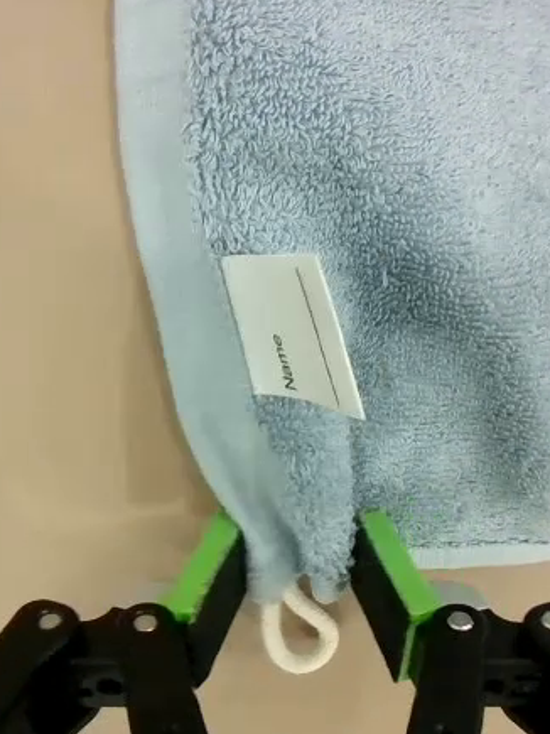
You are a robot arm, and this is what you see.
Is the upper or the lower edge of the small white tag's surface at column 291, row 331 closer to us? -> upper
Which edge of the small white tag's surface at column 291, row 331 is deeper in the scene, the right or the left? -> left
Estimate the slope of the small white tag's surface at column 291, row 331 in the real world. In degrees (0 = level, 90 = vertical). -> 30 deg
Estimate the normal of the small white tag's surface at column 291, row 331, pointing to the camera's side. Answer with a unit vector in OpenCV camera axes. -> [-0.48, 0.35, -0.81]
